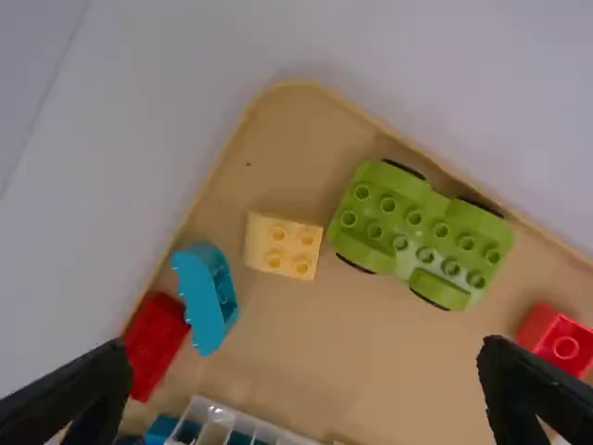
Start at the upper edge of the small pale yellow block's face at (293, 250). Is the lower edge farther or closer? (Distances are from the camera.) Farther.
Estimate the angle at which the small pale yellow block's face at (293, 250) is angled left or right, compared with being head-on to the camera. 10° left.
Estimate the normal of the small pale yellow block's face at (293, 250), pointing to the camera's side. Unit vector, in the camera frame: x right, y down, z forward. x=-0.16, y=0.10, z=-0.98
